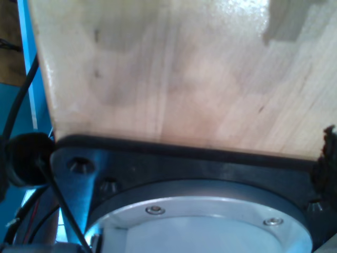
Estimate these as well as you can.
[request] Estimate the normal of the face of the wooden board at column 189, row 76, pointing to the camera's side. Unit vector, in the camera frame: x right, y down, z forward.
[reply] (-0.02, 0.71, -0.70)
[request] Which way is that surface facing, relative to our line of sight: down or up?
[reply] Down.
